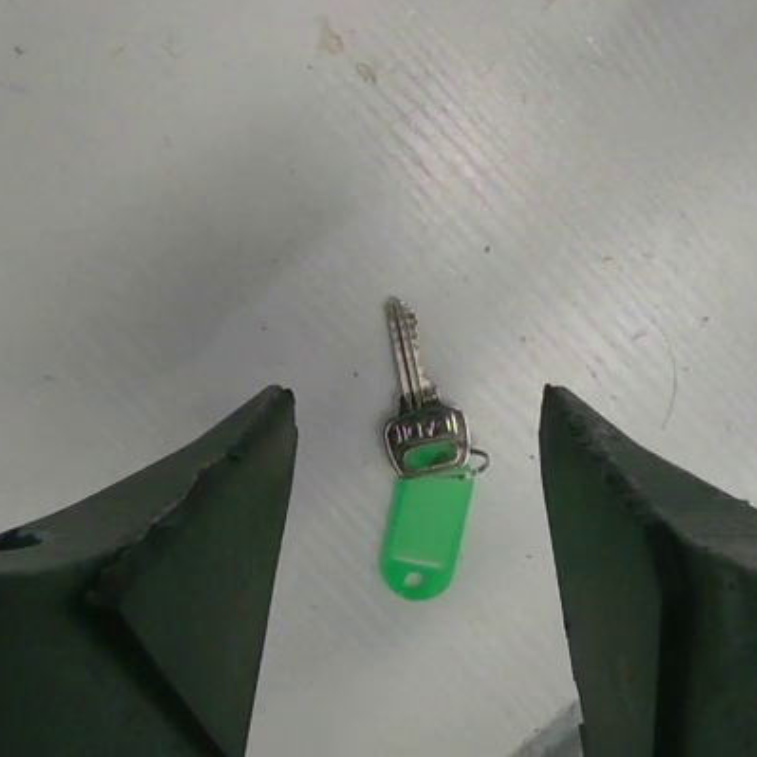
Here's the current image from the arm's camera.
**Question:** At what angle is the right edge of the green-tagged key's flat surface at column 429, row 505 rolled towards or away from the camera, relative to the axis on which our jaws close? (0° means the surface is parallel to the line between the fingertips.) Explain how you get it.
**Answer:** Normal (right, down, forward): [0.06, 0.25, -0.97]
Line between the fingertips: [1.00, 0.01, -0.07]
Result: away from the camera by 7°

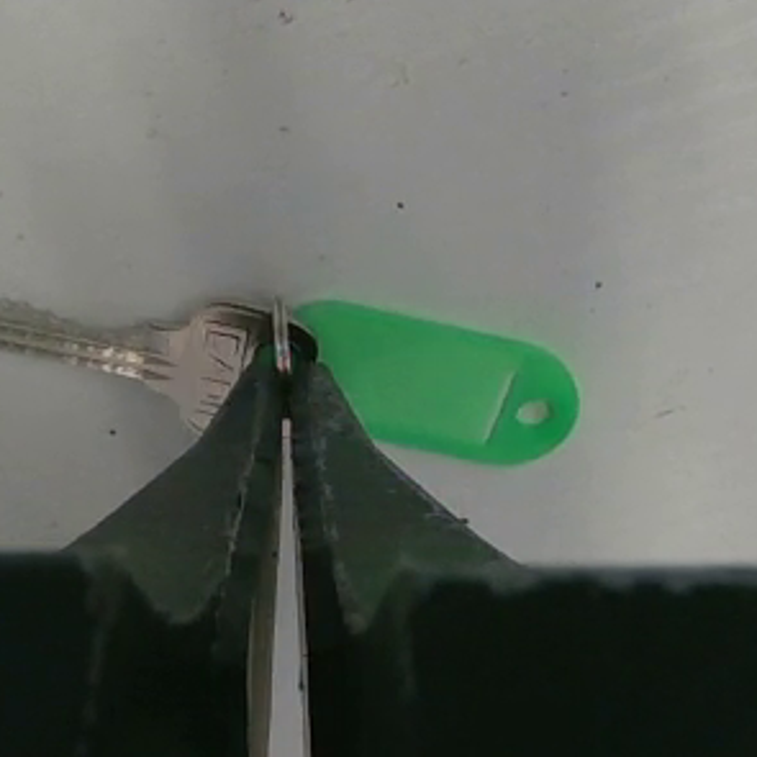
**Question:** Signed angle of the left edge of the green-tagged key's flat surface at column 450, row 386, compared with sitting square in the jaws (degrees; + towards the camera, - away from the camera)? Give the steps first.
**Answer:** Normal (right, down, forward): [0.07, 0.45, -0.89]
Line between the fingertips: [1.00, 0.00, 0.07]
Result: 1

